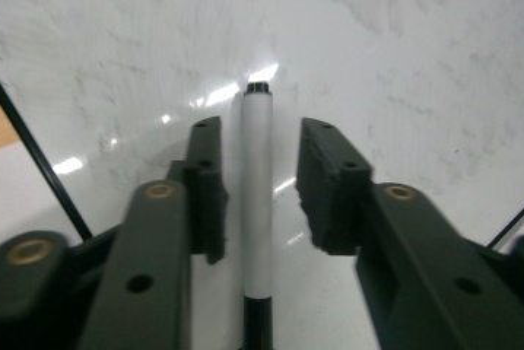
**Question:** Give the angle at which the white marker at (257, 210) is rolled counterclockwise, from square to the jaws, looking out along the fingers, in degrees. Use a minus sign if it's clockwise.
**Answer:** 0

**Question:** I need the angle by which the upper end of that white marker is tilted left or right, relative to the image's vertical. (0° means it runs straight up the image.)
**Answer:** 0°

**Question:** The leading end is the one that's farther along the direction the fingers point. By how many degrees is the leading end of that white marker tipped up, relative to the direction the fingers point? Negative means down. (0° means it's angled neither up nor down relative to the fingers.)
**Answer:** 71

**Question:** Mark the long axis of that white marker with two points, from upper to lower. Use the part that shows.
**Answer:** (257, 82) and (257, 349)

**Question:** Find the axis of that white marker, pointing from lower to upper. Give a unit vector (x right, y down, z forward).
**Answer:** (0.00, -1.00, 0.03)

